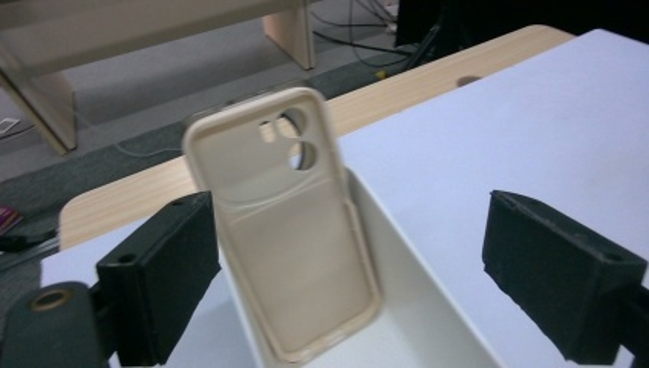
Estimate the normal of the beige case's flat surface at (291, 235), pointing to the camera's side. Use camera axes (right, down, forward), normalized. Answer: x=0.39, y=0.20, z=-0.90
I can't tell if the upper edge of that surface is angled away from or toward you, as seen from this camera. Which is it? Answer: toward
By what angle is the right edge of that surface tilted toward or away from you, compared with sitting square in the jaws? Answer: away by 23°
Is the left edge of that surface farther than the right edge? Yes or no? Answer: no
